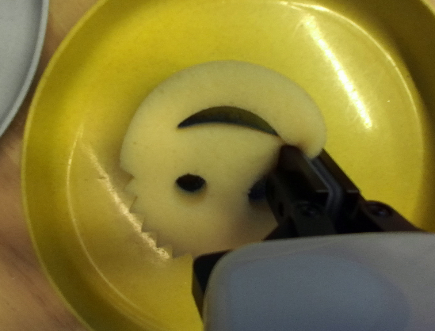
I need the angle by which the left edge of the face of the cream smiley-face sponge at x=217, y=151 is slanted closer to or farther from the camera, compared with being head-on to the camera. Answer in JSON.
{"direction": "closer", "degrees": 3}
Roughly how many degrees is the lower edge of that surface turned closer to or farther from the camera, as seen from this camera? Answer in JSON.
{"direction": "farther", "degrees": 22}
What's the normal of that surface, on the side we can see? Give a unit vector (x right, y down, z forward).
(0.05, 0.42, -0.91)
